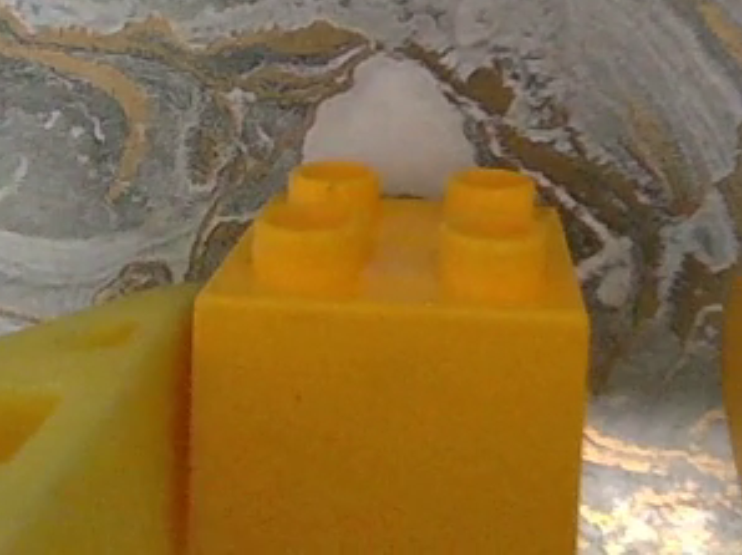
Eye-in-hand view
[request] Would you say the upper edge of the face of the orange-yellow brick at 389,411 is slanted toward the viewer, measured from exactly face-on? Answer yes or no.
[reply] yes
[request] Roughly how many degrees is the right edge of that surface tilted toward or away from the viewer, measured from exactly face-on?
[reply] 7° toward the viewer
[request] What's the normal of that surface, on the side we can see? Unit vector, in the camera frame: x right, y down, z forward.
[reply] [-0.14, 0.36, -0.92]
